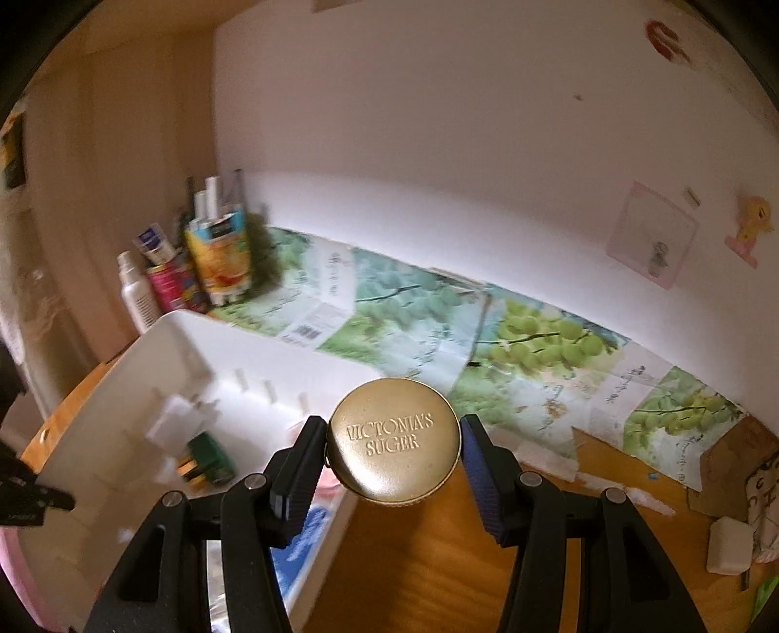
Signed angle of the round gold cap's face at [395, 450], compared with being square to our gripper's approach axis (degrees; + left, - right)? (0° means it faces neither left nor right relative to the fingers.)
1
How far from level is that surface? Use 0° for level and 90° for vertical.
16°
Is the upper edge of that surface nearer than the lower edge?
no
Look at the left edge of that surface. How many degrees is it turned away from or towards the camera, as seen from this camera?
0°
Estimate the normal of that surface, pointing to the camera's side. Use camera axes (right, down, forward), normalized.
(-0.02, -0.59, -0.81)
